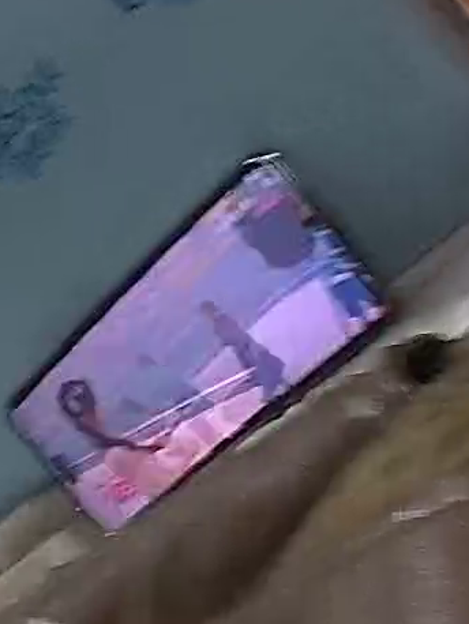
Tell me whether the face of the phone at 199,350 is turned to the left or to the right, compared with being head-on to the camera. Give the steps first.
Normal (right, down, forward): [-0.39, 0.20, -0.90]
Result: Left.
